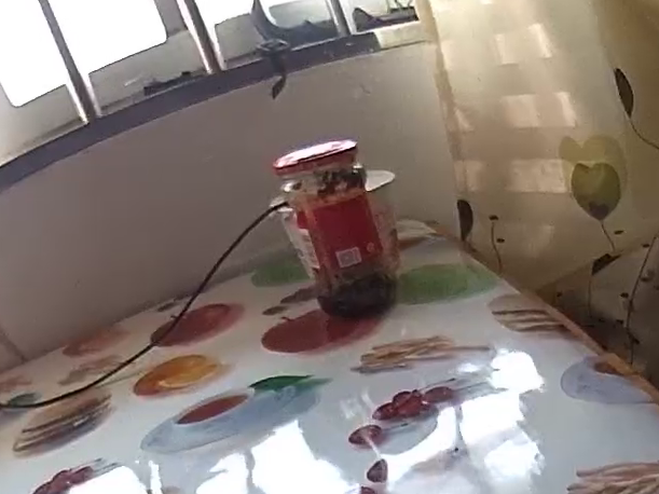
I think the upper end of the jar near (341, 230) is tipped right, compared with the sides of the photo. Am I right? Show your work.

Ends: upper (314, 145); lower (367, 316)
Result: No

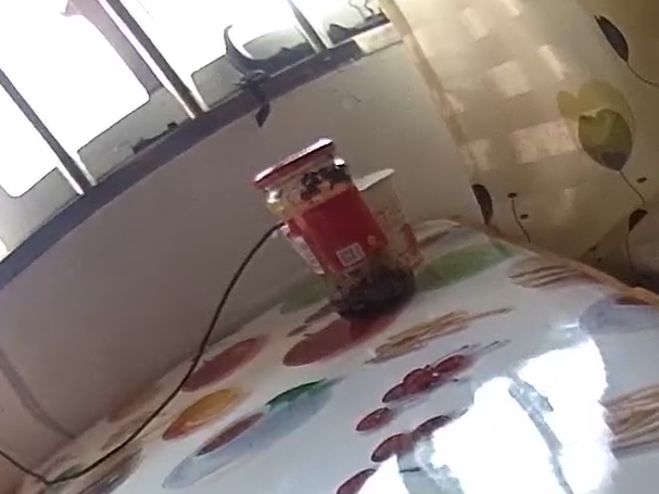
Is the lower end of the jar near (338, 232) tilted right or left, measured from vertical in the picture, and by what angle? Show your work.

Ends: lower (388, 309); upper (286, 157)
Result: 34 degrees right

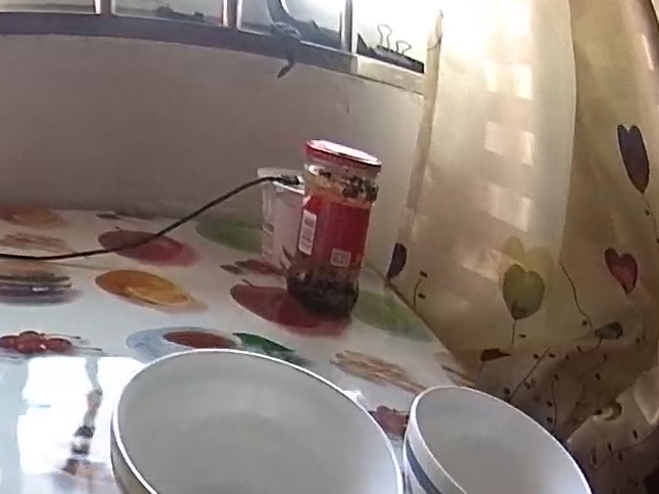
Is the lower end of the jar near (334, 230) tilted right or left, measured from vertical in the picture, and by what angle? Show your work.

Ends: lower (319, 313); upper (345, 145)
Result: 9 degrees left

